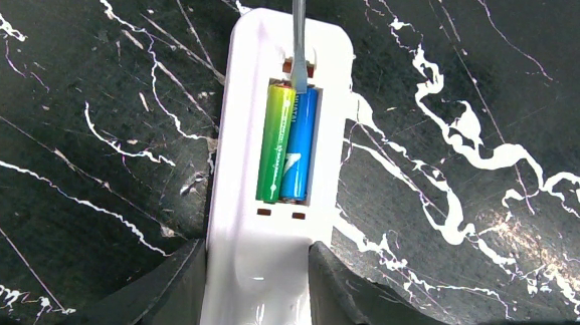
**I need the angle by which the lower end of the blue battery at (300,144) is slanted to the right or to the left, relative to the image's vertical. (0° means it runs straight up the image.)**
8° to the left

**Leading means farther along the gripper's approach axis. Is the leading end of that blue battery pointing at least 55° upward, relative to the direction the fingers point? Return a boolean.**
False

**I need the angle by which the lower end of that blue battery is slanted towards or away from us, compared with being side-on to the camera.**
6° towards us

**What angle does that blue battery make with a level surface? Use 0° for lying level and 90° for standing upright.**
4°

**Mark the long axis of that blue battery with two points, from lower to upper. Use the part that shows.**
(292,199) and (307,87)

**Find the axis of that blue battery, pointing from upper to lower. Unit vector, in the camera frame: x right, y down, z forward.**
(-0.13, 0.99, -0.06)

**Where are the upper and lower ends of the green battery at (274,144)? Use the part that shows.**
(282,84) and (266,202)

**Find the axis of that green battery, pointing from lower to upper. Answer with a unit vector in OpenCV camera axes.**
(0.13, -0.99, 0.01)

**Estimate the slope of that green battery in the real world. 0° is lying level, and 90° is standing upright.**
6°

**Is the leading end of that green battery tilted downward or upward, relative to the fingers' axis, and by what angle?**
46° upward

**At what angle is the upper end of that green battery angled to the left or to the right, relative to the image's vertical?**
8° to the right

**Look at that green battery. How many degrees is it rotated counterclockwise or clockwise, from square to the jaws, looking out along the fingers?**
9° clockwise

